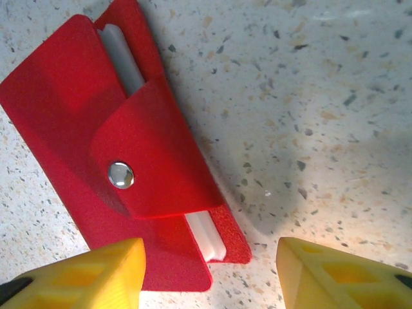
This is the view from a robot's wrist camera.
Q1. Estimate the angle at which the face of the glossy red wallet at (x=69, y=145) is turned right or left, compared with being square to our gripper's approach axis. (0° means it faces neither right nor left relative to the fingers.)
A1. left by 23°

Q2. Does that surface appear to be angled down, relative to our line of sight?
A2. yes

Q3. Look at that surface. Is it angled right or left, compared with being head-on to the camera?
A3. left

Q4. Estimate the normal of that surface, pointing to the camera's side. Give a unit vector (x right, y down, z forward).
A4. (-0.39, 0.36, -0.85)

